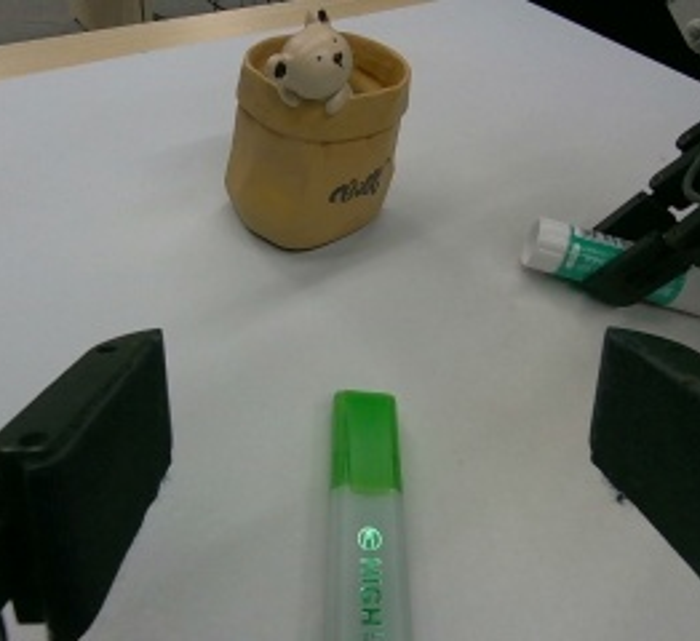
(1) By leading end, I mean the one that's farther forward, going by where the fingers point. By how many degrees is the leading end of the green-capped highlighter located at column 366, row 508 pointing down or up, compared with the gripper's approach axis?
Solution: up by 30°
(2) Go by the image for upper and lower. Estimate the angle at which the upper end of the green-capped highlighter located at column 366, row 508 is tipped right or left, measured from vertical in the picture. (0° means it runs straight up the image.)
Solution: left by 1°
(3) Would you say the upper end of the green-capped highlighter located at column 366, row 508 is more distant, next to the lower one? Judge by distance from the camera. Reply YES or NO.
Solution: YES
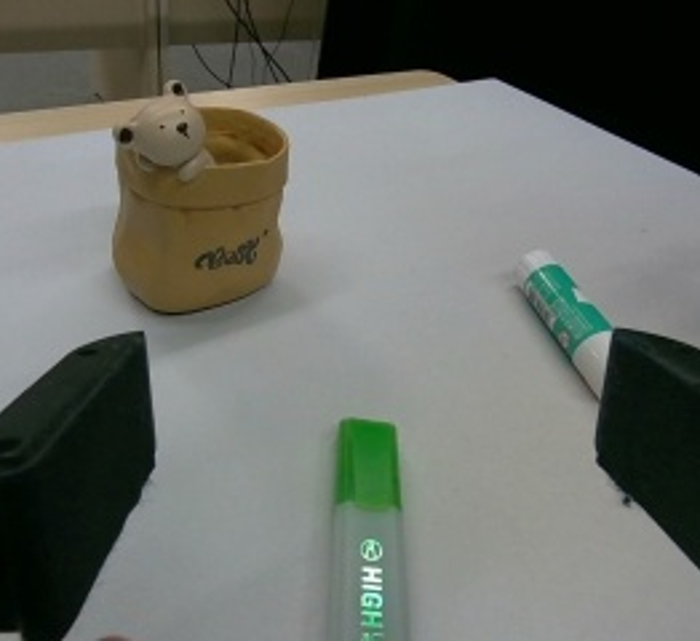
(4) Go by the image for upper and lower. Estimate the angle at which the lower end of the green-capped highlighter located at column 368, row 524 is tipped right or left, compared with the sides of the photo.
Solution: right by 1°
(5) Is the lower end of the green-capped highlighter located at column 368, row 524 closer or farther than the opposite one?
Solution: closer
